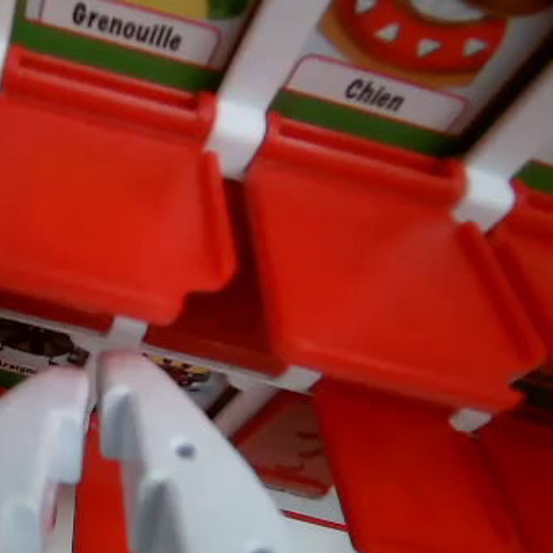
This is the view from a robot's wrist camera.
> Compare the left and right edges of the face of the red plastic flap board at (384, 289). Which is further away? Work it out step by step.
Normal (right, down, forward): (0.46, -0.69, -0.56)
Result: The right edge
